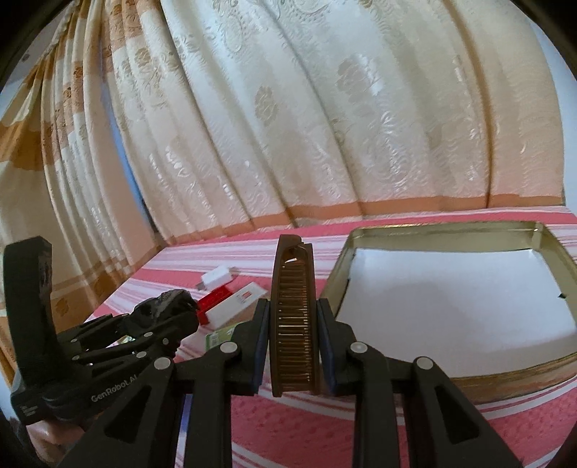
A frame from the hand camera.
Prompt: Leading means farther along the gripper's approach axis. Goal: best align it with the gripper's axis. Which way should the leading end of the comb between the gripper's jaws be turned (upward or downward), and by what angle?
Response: Turn it 35° downward

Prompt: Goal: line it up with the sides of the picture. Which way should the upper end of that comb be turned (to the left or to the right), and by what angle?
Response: Turn it 1° to the right

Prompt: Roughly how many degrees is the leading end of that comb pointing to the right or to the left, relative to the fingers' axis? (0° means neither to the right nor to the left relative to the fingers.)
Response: 1° to the left

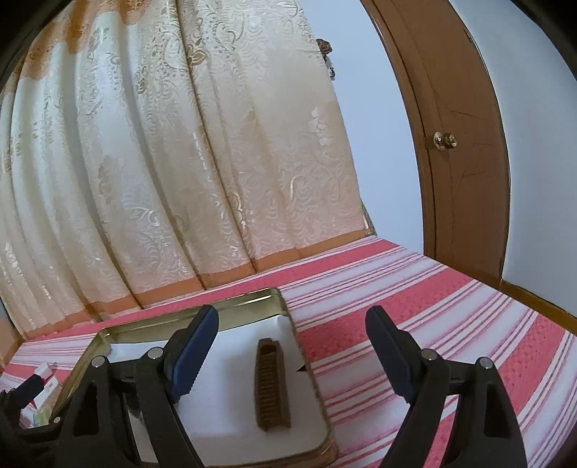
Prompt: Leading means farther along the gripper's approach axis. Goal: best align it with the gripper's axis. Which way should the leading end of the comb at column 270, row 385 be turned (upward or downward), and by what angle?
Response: Turn it 5° downward

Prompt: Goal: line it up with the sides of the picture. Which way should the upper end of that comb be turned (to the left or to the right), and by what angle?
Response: Turn it 3° to the right

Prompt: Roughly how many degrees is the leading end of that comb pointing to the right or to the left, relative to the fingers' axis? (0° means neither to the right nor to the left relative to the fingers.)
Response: 5° to the left

